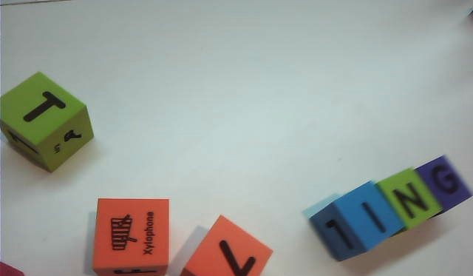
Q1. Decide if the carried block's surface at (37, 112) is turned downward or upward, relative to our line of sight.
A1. Upward.

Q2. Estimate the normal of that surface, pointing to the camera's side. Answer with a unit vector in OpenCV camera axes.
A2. [0.25, -0.50, -0.83]

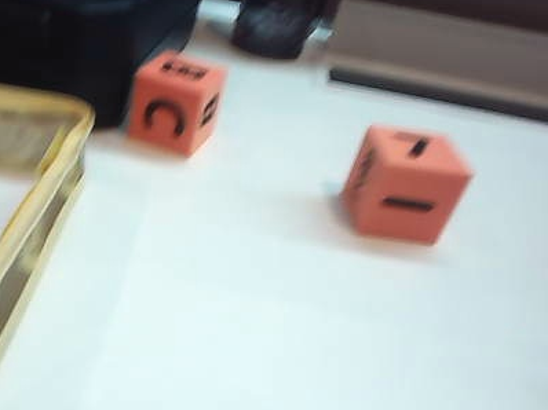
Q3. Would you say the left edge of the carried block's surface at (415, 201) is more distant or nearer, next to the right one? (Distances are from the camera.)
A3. Nearer.

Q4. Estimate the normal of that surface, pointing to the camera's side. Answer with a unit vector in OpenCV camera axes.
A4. [0.14, 0.54, -0.83]

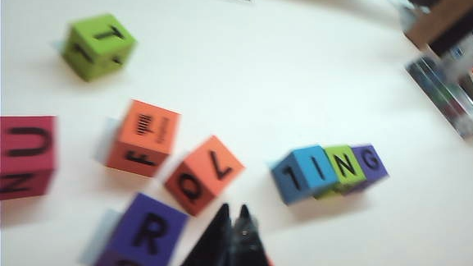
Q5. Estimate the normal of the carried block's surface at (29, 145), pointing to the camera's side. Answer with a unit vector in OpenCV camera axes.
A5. [0.45, -0.50, -0.74]

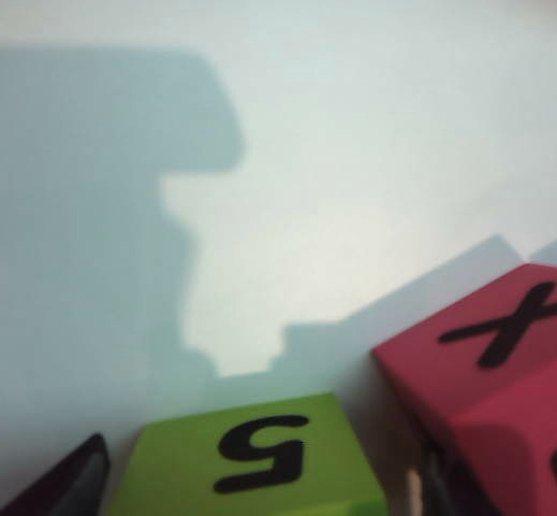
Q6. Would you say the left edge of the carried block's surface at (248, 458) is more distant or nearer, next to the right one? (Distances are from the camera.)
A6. More distant.

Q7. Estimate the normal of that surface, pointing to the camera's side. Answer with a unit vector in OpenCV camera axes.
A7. [-0.10, -0.99, -0.07]

